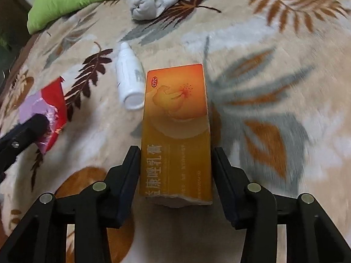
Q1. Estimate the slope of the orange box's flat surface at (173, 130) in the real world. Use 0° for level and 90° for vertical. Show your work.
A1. Normal (right, down, forward): x=-0.20, y=-0.36, z=-0.91
Up: x=-0.36, y=-0.35, z=-0.87
Result: 9 degrees

